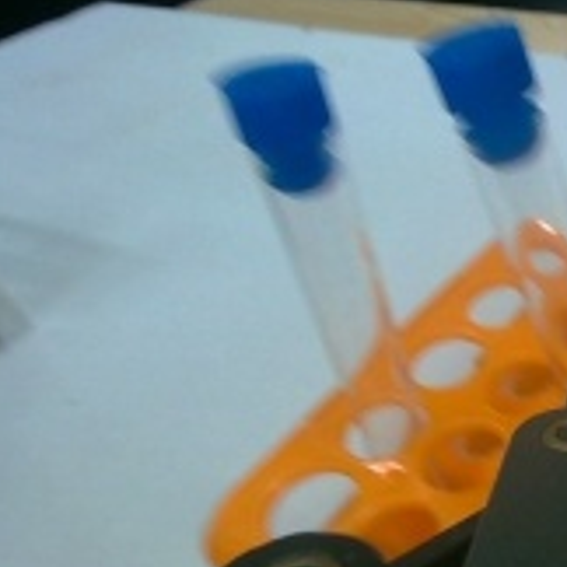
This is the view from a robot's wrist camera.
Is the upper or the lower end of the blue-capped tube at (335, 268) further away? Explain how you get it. Ends: upper (262, 61); lower (402, 455)
Axis, lower to upper (right, down, forward): x=-0.29, y=-0.83, z=-0.48
Result: the lower end
